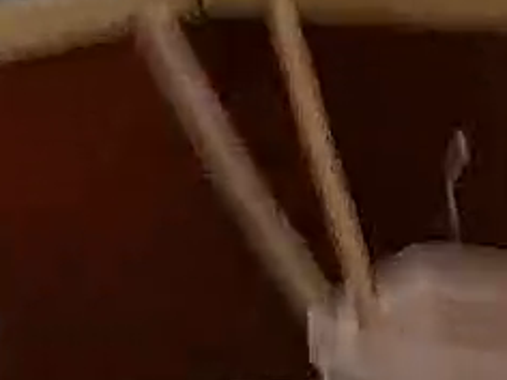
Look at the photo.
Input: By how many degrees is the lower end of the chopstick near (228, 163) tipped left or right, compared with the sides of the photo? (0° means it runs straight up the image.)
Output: 30 degrees right.
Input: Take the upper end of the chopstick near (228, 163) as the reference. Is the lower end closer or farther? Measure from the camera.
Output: Farther.
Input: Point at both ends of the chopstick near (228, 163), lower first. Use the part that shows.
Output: (320, 313) and (142, 10)
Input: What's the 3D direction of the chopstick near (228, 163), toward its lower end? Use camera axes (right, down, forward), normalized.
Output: (0.52, 0.84, 0.17)
